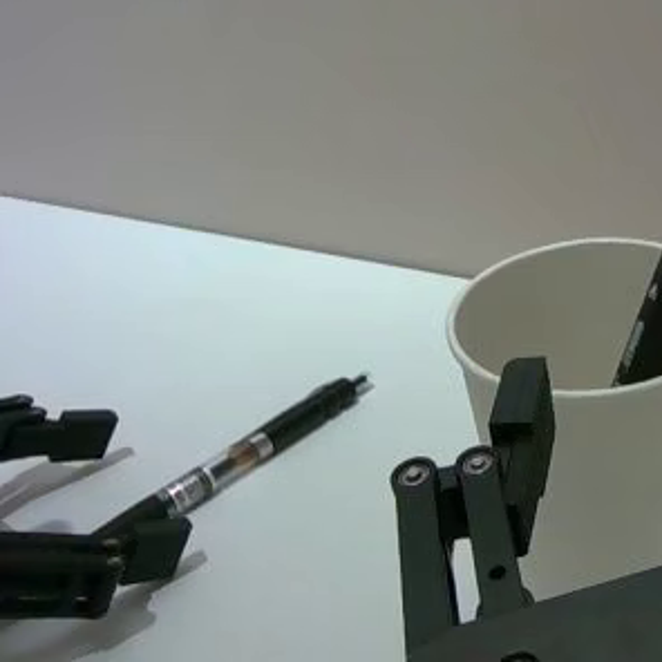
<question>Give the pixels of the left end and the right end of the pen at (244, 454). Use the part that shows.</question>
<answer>(98, 546) and (366, 377)</answer>
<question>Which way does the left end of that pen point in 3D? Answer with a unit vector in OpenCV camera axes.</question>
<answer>(-0.76, 0.42, -0.49)</answer>
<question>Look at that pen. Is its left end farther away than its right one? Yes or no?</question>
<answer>no</answer>
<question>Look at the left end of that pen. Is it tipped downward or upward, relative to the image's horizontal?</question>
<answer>downward</answer>
